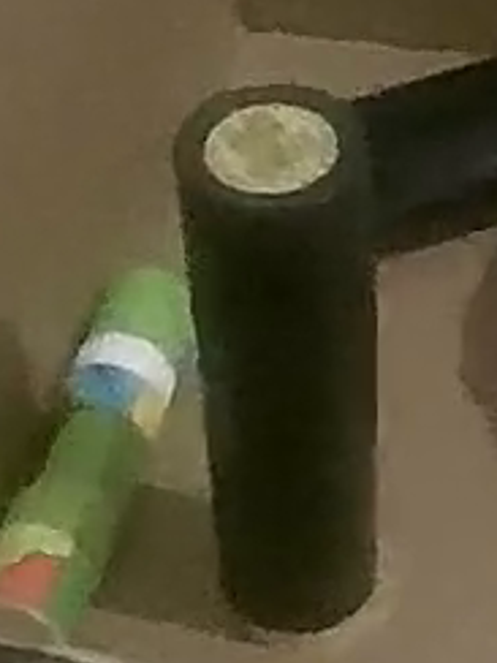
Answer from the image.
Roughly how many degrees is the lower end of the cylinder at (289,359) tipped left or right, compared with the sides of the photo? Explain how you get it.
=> Ends: lower (294,632); upper (273,86)
Result: right by 2°
